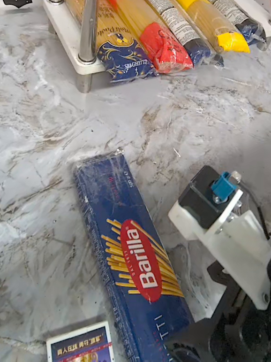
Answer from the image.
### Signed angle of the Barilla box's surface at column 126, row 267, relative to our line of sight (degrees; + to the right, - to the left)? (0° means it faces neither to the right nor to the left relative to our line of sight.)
-7

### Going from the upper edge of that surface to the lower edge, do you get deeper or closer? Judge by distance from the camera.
closer

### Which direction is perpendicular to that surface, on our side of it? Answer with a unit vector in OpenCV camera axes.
x=-0.09, y=-0.38, z=-0.92

